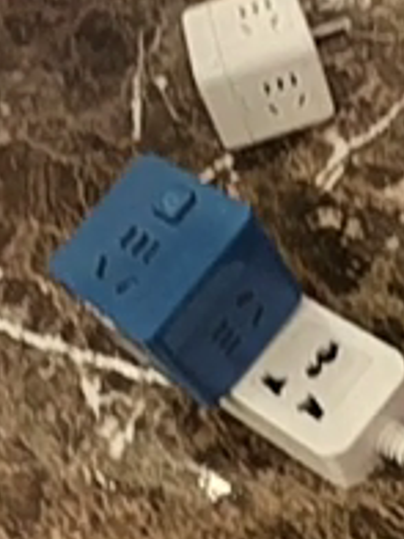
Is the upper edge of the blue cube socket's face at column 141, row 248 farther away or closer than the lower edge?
farther away

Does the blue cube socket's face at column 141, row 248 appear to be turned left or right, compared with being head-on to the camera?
left

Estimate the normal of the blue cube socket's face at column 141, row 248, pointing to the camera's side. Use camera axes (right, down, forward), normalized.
x=-0.37, y=-0.50, z=-0.78

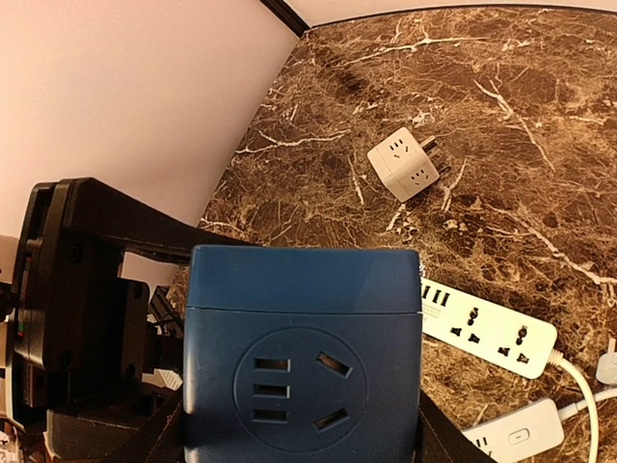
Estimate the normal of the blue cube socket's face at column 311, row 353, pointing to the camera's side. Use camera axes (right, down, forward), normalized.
x=0.00, y=-0.22, z=-0.97

